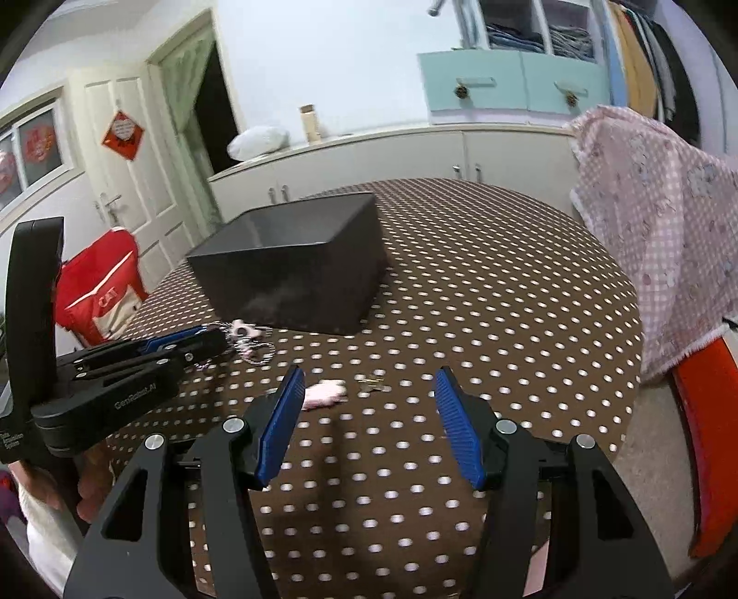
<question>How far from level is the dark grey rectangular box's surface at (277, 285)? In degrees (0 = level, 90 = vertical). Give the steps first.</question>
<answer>Normal (right, down, forward): x=-0.28, y=0.62, z=-0.74
Up: x=-0.19, y=-0.78, z=-0.60
Result: 89 degrees.</answer>
